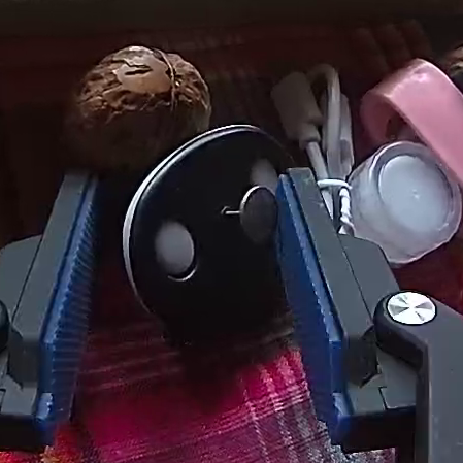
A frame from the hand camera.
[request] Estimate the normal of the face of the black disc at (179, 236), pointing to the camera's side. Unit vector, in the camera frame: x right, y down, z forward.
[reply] [0.51, 0.05, -0.86]
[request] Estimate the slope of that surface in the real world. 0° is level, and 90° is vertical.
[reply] 22 degrees
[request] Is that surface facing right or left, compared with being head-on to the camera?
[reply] right
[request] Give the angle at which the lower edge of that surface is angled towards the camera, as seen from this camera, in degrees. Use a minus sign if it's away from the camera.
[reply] -4
